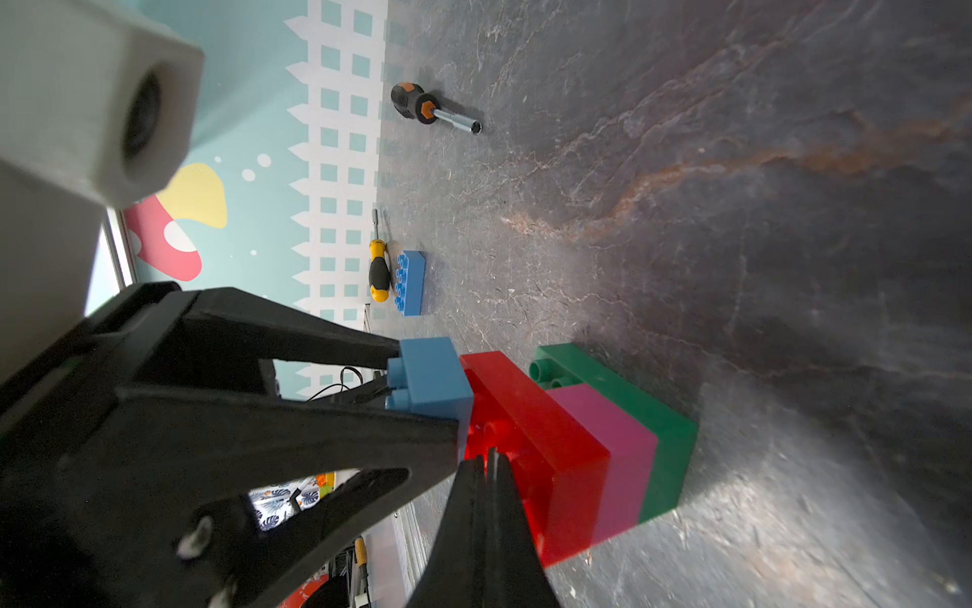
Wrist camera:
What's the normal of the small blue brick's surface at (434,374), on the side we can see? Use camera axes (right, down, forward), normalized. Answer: [0.13, -0.86, -0.49]
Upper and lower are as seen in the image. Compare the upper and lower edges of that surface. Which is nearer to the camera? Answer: lower
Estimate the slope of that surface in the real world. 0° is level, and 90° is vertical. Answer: 85 deg
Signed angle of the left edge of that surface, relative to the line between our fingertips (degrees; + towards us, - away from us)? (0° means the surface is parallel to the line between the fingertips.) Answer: 7
